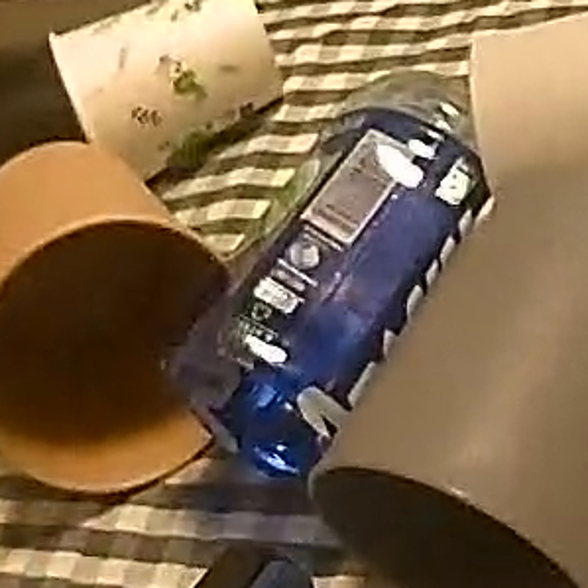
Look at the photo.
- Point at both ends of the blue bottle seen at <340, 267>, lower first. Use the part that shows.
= <230, 452> and <458, 86>
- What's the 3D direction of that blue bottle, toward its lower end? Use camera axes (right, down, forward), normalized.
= [-0.50, 0.77, -0.39]
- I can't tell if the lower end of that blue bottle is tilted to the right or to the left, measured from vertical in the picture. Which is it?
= left
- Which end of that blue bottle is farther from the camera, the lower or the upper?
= upper
